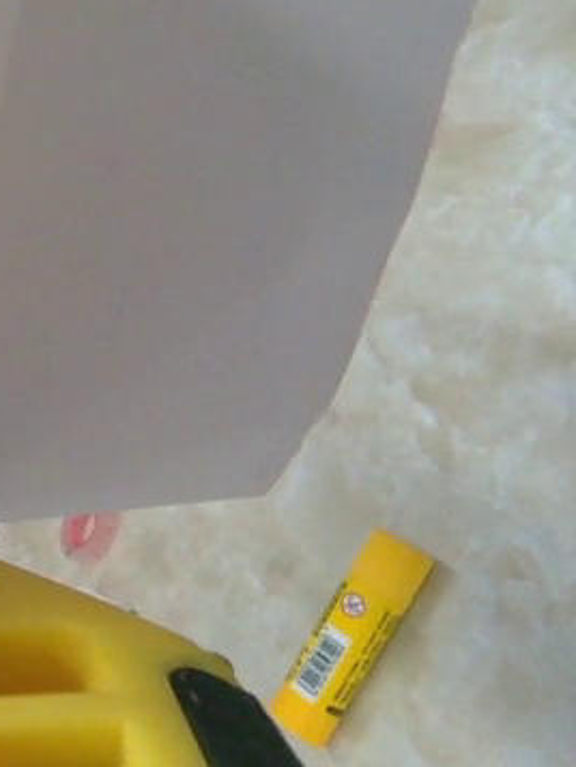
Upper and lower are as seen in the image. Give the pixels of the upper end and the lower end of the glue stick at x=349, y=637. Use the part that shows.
x=404, y=542 and x=293, y=733
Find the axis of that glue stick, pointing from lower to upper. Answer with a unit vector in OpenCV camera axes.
[0.47, -0.88, 0.04]
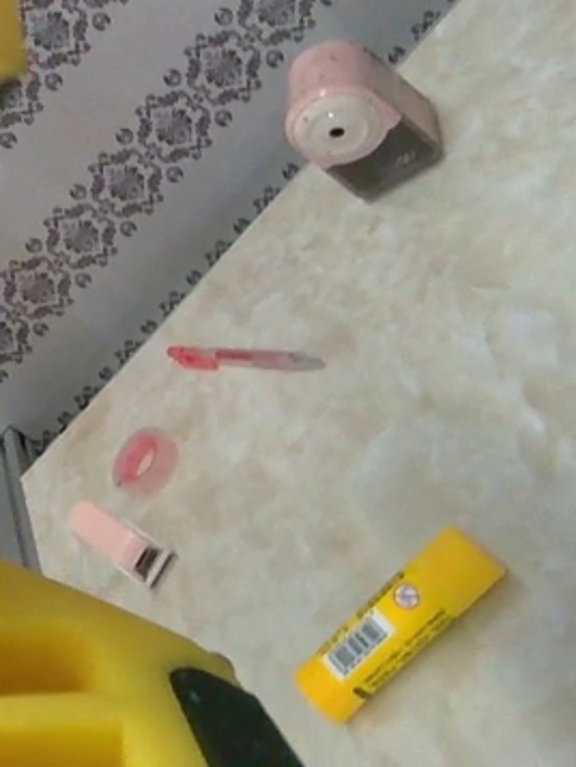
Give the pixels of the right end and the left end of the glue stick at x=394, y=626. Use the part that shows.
x=480, y=548 and x=311, y=702
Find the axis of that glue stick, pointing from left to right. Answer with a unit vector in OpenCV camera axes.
[0.66, -0.75, -0.06]
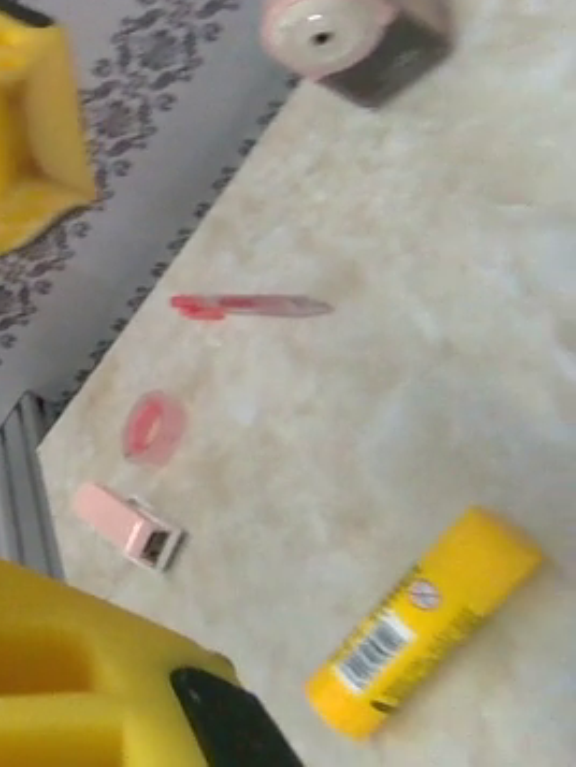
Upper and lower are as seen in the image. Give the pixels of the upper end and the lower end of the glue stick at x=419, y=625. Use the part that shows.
x=514, y=527 and x=327, y=720
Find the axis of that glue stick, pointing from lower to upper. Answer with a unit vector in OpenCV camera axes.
[0.58, -0.79, -0.18]
